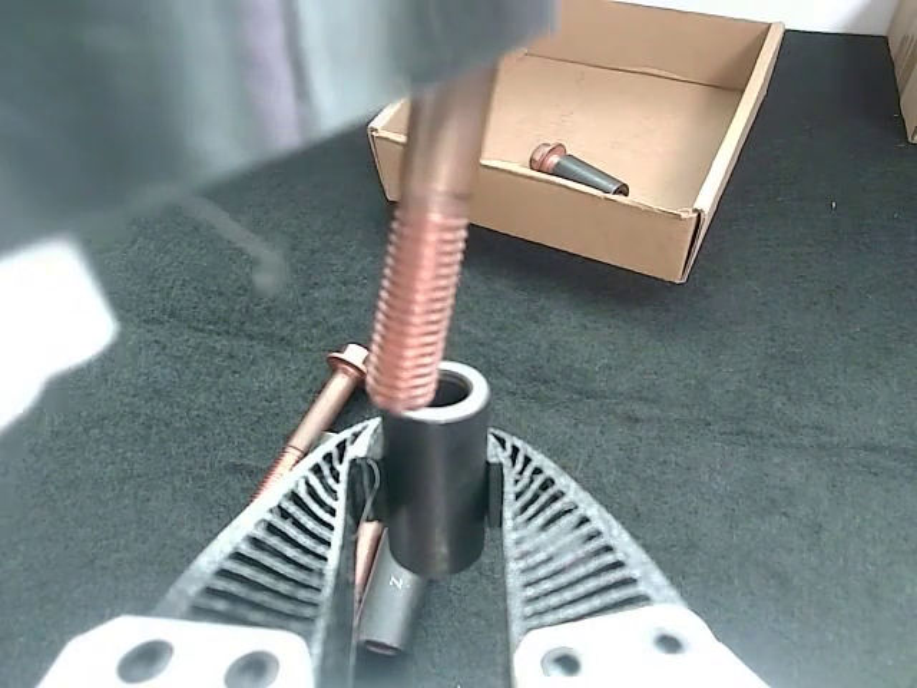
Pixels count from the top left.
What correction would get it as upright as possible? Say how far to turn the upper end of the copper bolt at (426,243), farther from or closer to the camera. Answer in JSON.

{"turn": "closer", "degrees": 30}

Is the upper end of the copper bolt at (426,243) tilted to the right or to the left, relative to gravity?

right

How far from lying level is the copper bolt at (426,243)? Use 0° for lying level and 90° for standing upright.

54°

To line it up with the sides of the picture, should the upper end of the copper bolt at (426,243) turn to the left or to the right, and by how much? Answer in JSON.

{"turn": "left", "degrees": 9}

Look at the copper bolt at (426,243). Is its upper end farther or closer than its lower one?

closer

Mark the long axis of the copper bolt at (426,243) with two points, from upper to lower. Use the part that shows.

(453,60) and (400,413)

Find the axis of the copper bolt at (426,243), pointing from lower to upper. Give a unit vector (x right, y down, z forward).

(0.16, -0.93, -0.32)

